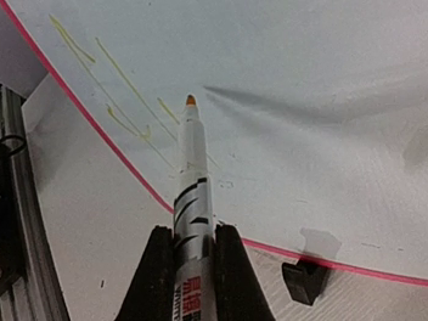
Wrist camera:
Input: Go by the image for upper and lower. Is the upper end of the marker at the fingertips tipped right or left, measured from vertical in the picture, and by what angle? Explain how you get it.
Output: Ends: upper 191,95; lower 197,320
Result: Left by 2 degrees
